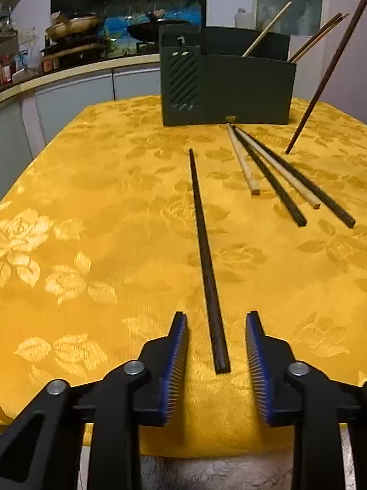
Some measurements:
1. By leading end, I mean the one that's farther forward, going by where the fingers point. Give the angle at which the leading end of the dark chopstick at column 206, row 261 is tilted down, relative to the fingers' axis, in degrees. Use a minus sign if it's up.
-30
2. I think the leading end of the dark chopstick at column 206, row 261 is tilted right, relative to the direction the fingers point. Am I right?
Nope.
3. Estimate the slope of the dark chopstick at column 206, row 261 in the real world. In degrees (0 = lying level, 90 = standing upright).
1 degree.
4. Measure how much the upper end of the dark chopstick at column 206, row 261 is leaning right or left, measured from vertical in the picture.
Left by 8 degrees.
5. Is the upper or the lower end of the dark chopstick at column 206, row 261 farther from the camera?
The upper end.
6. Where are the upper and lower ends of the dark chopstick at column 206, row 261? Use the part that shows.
column 190, row 149 and column 223, row 373
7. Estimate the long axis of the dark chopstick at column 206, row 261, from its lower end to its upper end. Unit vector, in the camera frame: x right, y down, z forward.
(-0.04, -0.67, 0.74)
